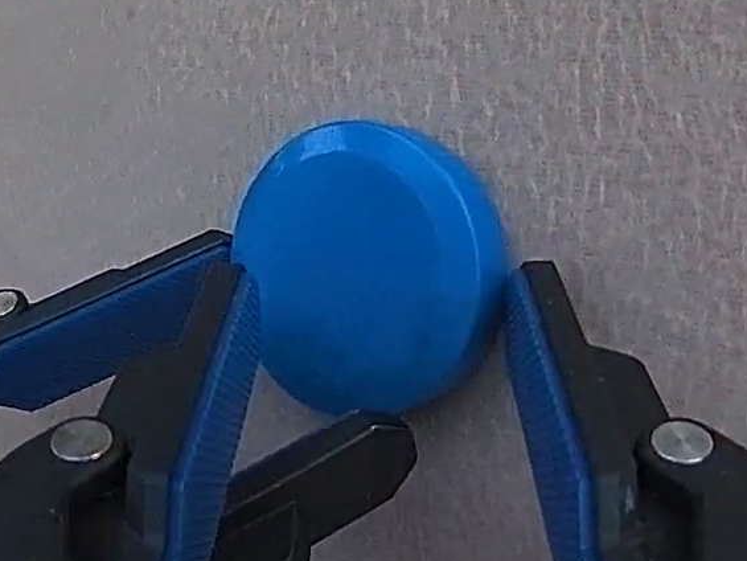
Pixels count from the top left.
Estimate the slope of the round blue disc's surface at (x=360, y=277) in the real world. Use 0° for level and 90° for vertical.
6°
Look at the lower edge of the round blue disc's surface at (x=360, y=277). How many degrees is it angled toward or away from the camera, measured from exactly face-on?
Away from the camera by 7°
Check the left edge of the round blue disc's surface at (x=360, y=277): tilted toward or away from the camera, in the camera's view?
Away from the camera
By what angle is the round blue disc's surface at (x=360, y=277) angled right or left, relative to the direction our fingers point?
Left by 29°
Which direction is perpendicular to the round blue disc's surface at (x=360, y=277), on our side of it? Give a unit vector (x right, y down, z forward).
(-0.46, 0.11, -0.88)
